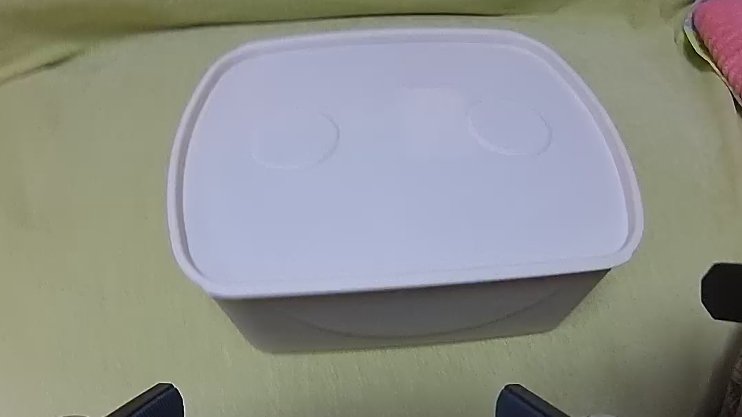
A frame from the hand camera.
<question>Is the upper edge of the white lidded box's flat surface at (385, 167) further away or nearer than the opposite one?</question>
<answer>further away</answer>
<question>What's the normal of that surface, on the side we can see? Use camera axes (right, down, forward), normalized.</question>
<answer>x=0.06, y=-0.62, z=-0.78</answer>
